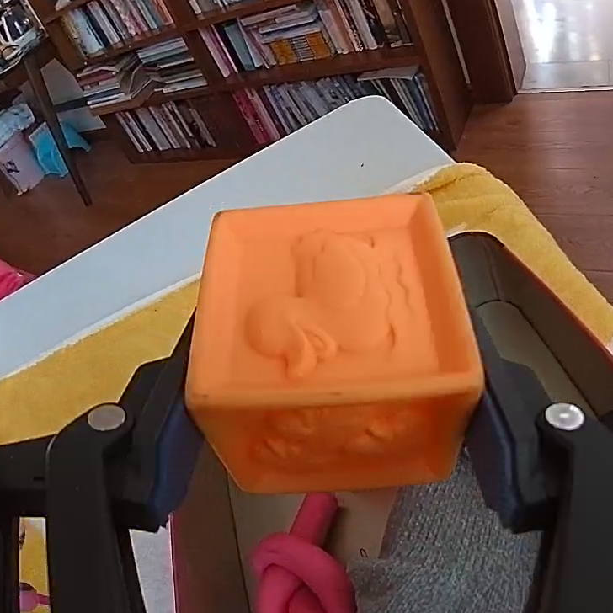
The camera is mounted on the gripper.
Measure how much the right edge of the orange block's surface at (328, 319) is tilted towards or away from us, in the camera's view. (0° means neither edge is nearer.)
towards us by 5 degrees

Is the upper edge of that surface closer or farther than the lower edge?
farther

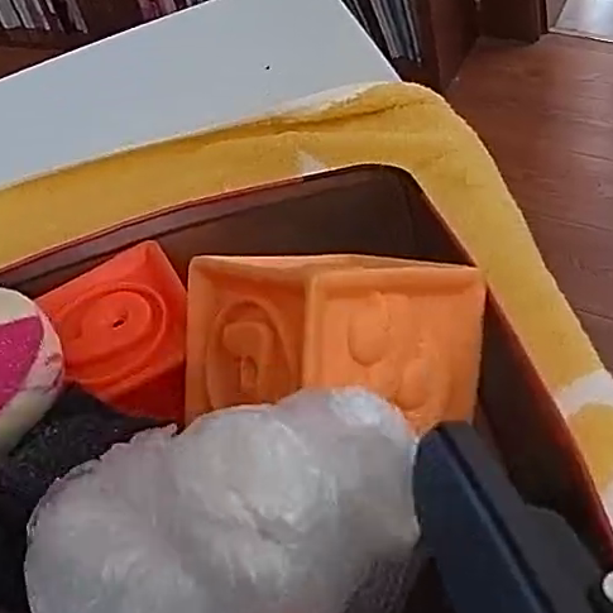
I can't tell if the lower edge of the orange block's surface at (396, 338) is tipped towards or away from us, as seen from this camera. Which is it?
away from us

